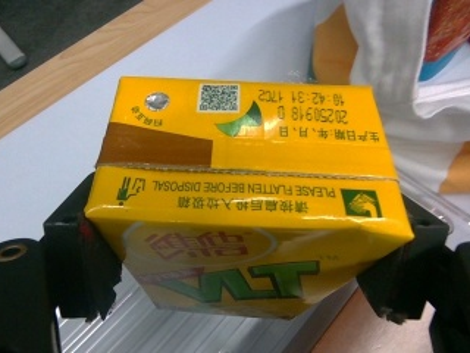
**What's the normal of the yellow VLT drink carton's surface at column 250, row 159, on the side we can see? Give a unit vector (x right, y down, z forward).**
(0.07, -0.45, -0.89)

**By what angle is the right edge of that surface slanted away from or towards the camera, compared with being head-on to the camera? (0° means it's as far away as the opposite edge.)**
7° away from the camera

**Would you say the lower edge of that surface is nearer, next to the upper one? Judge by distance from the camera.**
yes

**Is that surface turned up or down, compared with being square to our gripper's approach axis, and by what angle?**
45° up

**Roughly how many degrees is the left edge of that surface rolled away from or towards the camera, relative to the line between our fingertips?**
2° away from the camera

